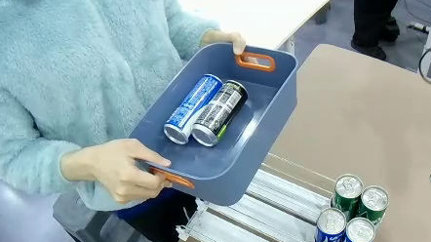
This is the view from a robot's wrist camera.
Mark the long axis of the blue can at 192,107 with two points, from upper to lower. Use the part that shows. 215,75 and 169,139
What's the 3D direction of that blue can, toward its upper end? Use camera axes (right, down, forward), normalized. x=0.48, y=-0.74, z=0.47
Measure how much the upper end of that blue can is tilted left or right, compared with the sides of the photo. right by 35 degrees
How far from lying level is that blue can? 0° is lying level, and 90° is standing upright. 3 degrees
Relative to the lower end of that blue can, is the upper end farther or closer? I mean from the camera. farther
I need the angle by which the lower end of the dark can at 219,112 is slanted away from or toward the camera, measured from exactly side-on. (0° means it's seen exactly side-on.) toward by 32 degrees
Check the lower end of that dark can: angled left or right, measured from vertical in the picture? left
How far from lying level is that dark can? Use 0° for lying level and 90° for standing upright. 1 degree
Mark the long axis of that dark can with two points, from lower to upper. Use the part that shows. 199,142 and 240,83
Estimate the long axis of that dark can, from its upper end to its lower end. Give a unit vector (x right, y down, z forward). x=-0.49, y=0.72, z=-0.50
